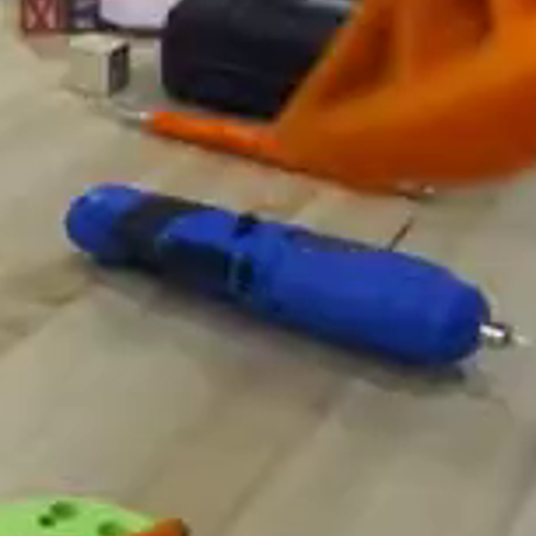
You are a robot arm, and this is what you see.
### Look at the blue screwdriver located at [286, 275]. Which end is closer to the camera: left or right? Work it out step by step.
Ends: right [508, 342]; left [67, 208]
Axis, left to right (right, down, forward): [0.87, 0.27, -0.41]
Result: right

